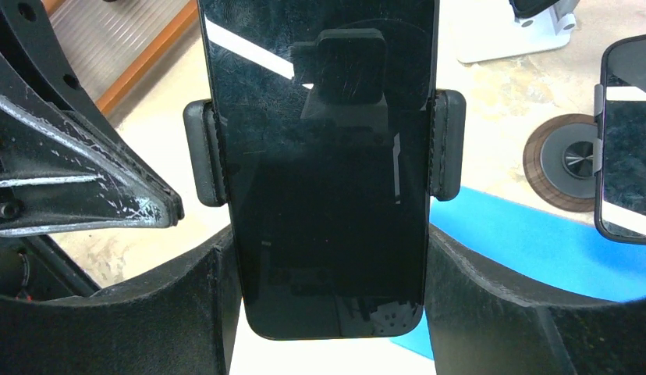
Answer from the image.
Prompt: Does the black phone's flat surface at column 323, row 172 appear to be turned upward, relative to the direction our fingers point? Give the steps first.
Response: Normal (right, down, forward): [-0.03, 0.31, -0.95]
Fingers: [0.03, -0.77, 0.64]
Result: yes

